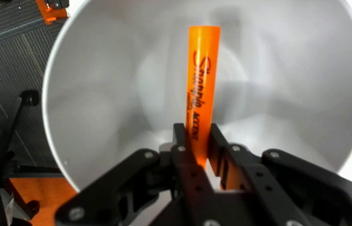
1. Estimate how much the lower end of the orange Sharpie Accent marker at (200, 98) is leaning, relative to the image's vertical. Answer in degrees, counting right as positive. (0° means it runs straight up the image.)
-3
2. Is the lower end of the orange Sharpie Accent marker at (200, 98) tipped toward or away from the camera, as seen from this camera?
Away from the camera
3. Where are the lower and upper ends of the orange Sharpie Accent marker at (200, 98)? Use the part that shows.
(196, 168) and (205, 25)
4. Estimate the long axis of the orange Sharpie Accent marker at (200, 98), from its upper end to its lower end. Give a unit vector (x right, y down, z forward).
[-0.02, 0.93, 0.37]
